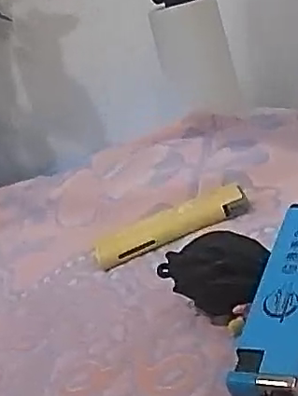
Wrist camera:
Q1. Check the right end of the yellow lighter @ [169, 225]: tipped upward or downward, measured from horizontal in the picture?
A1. Up.

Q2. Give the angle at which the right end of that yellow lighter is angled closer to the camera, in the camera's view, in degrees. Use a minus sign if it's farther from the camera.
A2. 0

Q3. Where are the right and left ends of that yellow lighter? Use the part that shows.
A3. [244, 195] and [95, 259]

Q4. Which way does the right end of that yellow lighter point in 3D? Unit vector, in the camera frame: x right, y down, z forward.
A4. (0.92, -0.39, -0.01)

